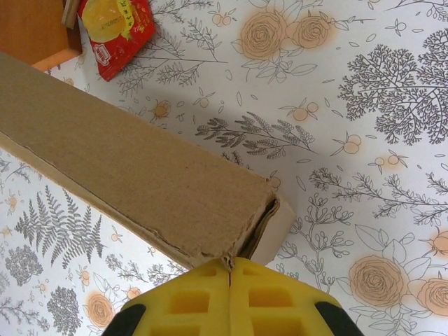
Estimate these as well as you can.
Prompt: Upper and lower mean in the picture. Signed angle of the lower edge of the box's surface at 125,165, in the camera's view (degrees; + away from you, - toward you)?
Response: -43

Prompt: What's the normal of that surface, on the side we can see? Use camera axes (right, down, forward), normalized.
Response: (-0.01, -0.65, -0.76)

